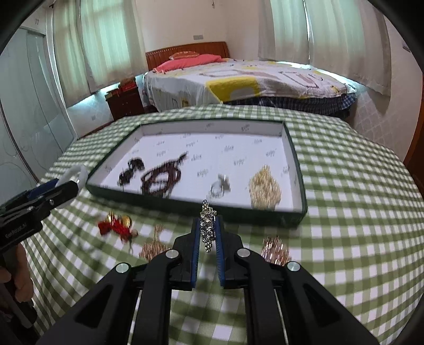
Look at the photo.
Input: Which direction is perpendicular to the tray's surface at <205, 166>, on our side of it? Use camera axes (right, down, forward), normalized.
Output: (-0.11, -0.75, -0.65)
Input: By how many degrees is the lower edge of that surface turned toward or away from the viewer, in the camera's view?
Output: Toward by 51°
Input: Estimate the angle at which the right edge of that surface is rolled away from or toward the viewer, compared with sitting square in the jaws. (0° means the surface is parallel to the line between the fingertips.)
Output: Toward by 8°
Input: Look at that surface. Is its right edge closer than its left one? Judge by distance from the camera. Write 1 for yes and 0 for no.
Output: 1
